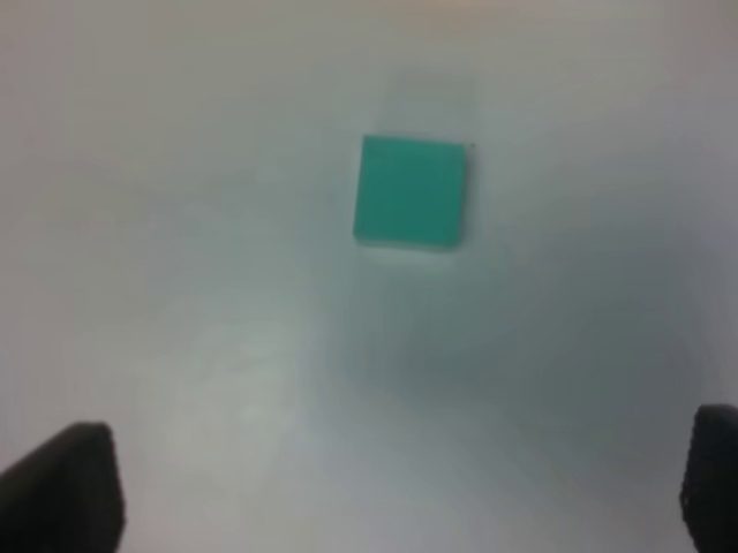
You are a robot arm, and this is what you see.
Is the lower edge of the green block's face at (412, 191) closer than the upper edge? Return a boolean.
true
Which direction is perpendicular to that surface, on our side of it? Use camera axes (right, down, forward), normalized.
x=-0.02, y=-0.09, z=-1.00
